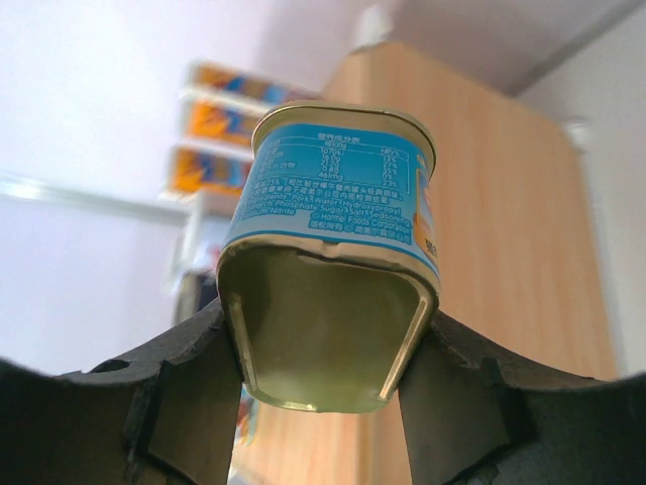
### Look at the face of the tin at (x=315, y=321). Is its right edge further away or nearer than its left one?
nearer

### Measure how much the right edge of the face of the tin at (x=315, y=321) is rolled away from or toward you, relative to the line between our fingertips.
toward by 5 deg

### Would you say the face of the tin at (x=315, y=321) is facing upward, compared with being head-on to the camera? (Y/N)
N

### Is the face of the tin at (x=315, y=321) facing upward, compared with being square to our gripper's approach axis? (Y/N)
Y

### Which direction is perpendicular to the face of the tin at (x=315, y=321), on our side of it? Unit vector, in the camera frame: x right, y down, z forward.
[-0.08, 0.65, -0.76]

